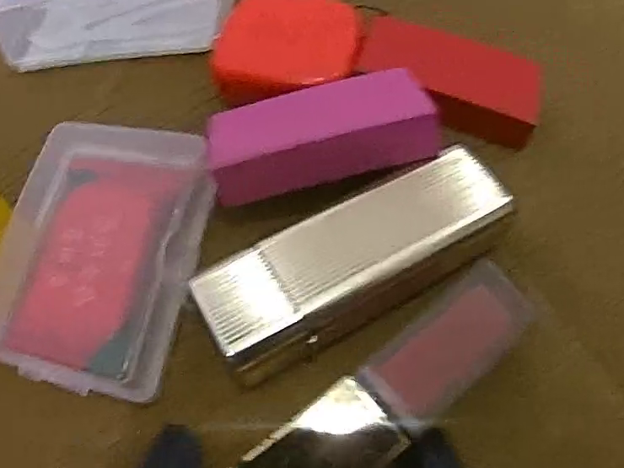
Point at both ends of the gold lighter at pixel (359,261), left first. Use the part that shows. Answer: (214,341) and (503,181)
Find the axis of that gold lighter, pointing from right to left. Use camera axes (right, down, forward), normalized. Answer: x=-0.86, y=0.46, z=-0.23
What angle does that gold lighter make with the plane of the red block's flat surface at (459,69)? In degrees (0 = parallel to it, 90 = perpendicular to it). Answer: 0 degrees
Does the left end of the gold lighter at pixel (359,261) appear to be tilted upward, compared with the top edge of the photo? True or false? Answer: False
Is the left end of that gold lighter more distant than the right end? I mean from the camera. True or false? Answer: False
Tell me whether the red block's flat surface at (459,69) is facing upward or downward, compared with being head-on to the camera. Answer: Up
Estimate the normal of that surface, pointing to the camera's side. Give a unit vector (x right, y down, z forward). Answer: x=0.01, y=-0.44, z=-0.90
